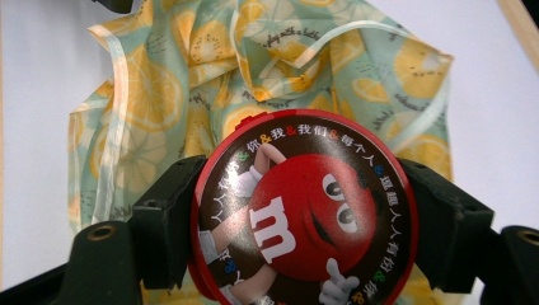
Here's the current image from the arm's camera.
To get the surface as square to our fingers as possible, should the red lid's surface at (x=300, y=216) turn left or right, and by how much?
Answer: turn it 1 deg left
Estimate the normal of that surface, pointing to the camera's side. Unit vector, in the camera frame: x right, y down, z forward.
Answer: x=0.02, y=-0.11, z=-0.99
